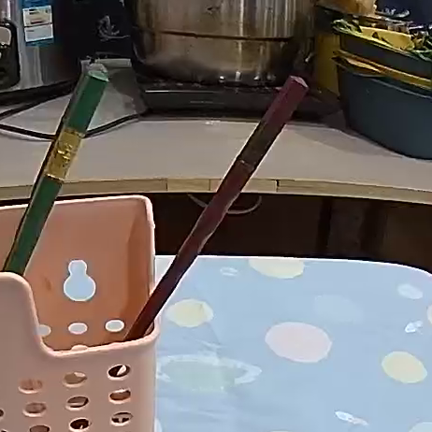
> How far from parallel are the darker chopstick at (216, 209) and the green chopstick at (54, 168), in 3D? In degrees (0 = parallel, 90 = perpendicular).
6°.
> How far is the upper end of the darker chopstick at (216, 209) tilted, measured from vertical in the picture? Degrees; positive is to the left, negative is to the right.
-33
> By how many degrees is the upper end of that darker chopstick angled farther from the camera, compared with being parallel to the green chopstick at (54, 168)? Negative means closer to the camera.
5
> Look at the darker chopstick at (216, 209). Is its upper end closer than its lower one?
Yep.
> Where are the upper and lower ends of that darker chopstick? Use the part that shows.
(301, 78) and (130, 342)
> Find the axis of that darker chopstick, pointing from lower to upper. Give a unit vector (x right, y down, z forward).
x=0.53, y=-0.81, z=-0.25
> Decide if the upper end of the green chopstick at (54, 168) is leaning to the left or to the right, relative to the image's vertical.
To the right.
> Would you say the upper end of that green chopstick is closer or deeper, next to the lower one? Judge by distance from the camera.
Closer.
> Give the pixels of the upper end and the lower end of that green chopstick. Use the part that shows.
(100, 65) and (12, 273)
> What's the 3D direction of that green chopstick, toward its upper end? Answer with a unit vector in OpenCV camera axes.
x=0.49, y=-0.80, z=-0.34
